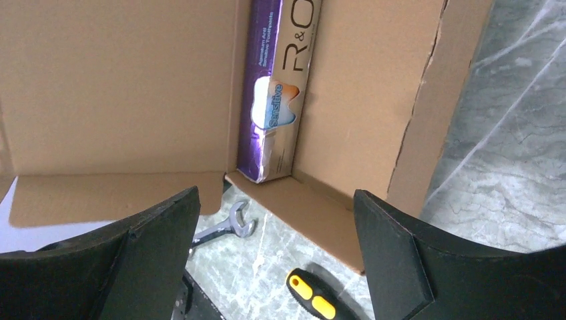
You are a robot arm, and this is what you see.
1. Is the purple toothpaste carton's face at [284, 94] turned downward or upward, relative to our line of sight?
down
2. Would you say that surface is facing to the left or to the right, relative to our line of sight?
right
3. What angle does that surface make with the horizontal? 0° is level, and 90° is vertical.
82°
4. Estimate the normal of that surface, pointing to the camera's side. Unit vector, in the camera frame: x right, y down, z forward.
[0.56, 0.35, -0.75]
